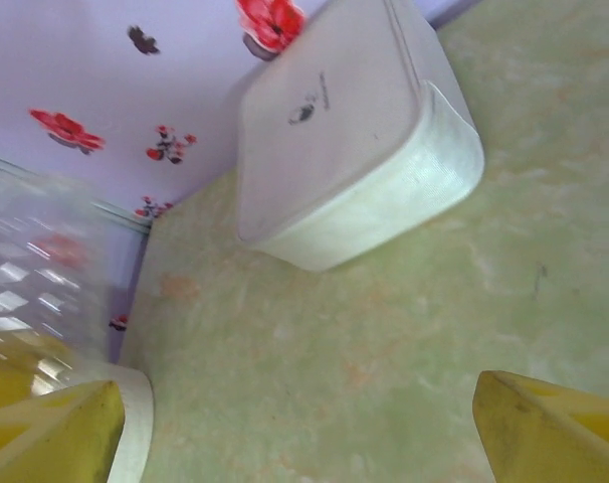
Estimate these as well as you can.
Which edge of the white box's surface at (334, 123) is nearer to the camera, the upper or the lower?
lower
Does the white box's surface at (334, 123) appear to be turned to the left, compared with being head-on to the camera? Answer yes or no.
yes
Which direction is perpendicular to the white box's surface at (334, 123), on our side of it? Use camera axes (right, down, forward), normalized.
[-0.71, -0.34, -0.62]
